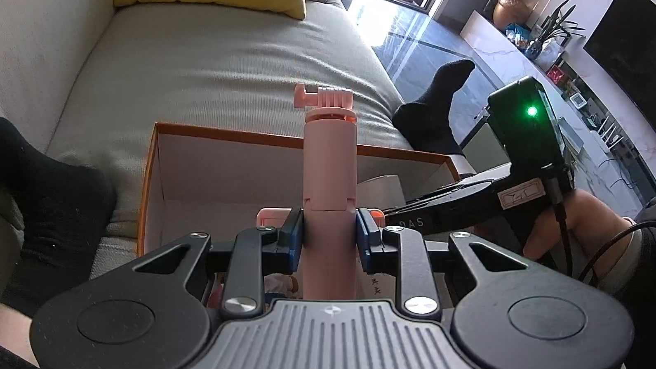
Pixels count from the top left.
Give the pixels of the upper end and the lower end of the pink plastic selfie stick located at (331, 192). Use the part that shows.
(333, 84) and (330, 300)
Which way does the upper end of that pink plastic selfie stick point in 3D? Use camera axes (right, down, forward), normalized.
x=0.02, y=-1.00, z=0.01
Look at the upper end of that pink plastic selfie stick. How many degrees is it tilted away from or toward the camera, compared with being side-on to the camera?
toward by 1 degree
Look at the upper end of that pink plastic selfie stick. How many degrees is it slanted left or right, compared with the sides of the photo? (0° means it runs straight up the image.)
right by 1 degree
